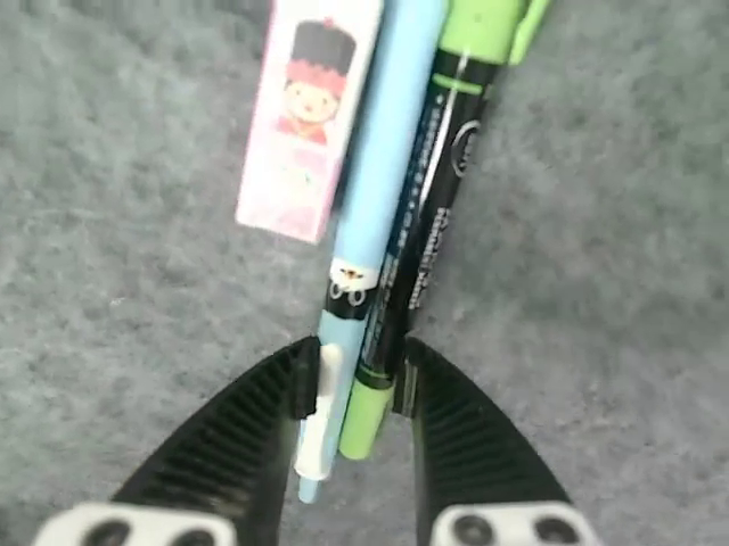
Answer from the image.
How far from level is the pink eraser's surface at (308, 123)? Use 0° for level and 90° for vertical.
1°
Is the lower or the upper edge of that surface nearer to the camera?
upper
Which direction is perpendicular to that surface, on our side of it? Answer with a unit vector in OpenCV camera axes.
x=-0.02, y=0.47, z=-0.88
